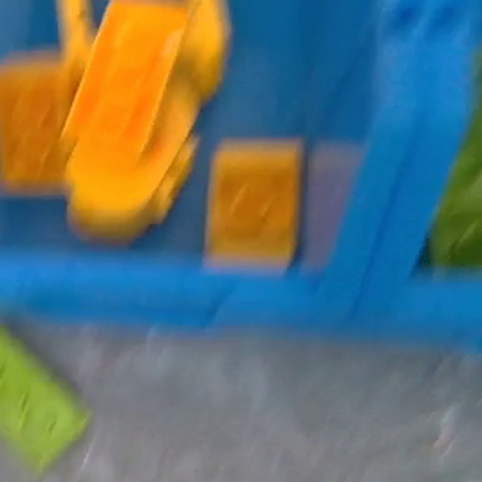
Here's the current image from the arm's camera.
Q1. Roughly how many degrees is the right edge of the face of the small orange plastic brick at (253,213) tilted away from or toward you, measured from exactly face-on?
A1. Away by 5 deg.

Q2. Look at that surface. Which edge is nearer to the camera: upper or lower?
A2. Lower.

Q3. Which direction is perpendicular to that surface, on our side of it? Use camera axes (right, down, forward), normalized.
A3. x=0.07, y=-0.32, z=-0.94

